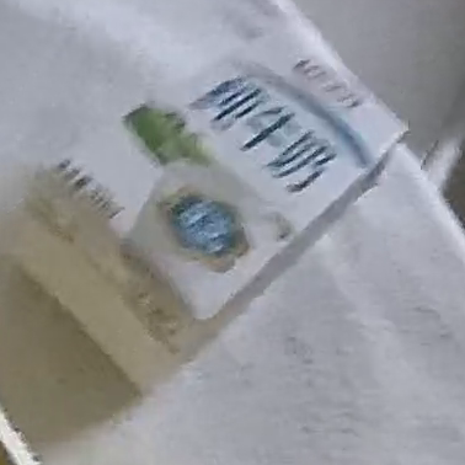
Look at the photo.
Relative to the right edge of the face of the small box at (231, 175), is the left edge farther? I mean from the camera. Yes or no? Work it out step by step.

Normal (right, down, forward): (0.37, -0.56, -0.74)
Result: No

